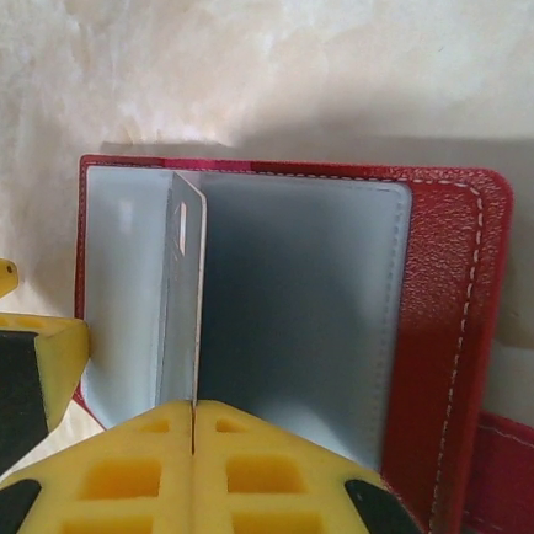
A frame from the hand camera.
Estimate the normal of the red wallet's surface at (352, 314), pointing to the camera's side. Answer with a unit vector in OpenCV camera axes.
(-0.63, 0.08, -0.77)
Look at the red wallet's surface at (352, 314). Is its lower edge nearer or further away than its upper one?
further away
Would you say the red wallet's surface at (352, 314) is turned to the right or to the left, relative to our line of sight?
left
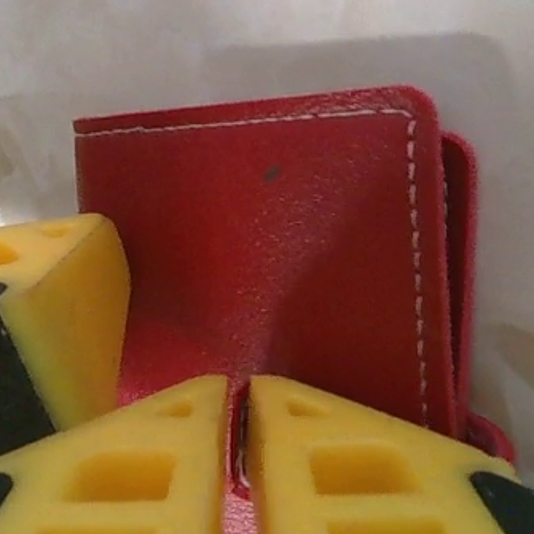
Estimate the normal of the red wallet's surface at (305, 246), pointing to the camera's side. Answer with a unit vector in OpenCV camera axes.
(-0.54, 0.24, -0.81)
